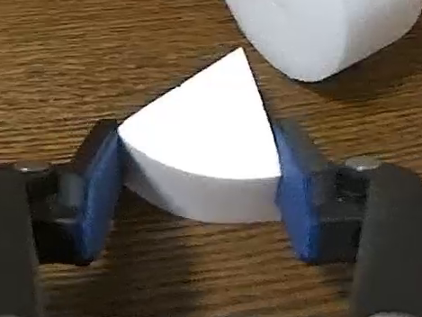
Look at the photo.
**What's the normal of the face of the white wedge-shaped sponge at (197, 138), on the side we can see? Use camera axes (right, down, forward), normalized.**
[0.00, -0.66, -0.75]

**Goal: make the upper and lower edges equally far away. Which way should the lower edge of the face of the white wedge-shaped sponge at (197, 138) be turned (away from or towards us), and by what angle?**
turn it away from us by 43°

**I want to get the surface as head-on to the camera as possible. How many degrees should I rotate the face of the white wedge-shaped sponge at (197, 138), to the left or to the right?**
turn it right by 1°

